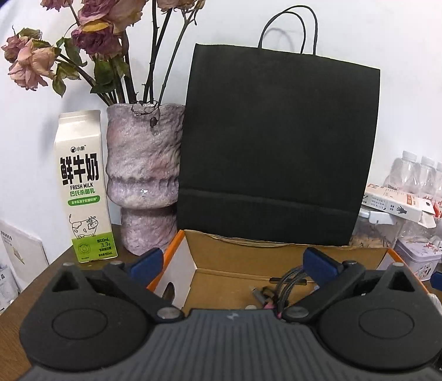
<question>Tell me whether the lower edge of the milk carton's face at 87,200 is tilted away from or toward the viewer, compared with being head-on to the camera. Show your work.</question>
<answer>Normal (right, down, forward): (0.50, 0.29, -0.82)
Result: away</answer>
